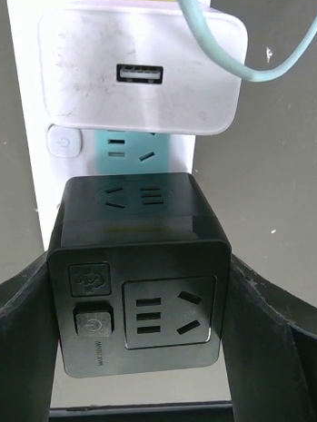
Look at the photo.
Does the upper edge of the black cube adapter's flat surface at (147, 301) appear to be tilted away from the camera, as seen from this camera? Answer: No.
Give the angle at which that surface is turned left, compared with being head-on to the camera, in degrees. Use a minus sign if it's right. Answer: -6
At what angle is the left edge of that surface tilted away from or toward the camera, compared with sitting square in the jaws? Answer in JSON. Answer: {"direction": "toward", "degrees": 5}
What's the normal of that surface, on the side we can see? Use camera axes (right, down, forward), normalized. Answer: [0.11, 0.45, -0.88]
